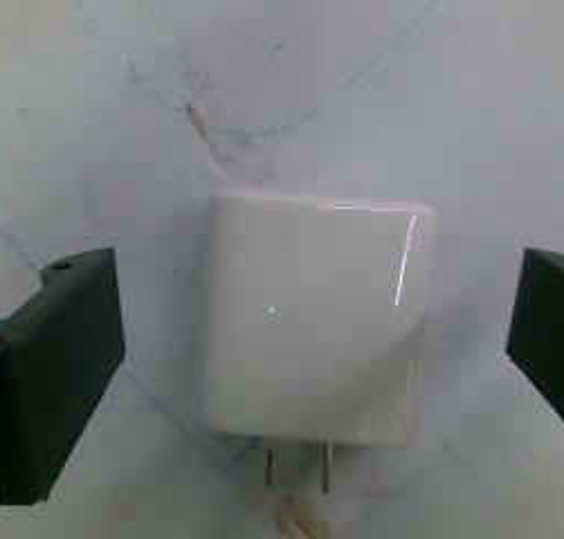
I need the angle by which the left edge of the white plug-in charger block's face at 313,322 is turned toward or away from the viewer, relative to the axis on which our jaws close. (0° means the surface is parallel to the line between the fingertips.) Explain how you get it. Normal (right, down, forward): (-0.01, -0.02, -1.00)
Line between the fingertips: (1.00, 0.01, 0.02)
Result: away by 2°
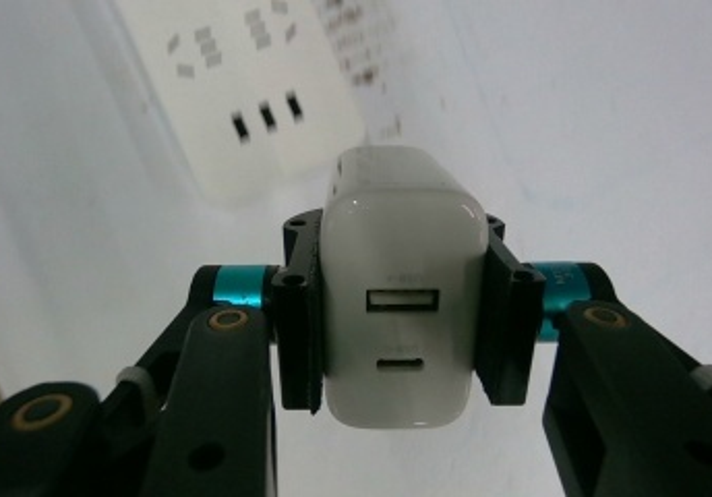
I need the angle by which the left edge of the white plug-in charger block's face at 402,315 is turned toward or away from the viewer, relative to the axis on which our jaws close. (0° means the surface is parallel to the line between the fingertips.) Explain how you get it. Normal (right, down, forward): (0.04, 0.29, -0.96)
Line between the fingertips: (1.00, 0.01, 0.03)
Result: toward by 1°
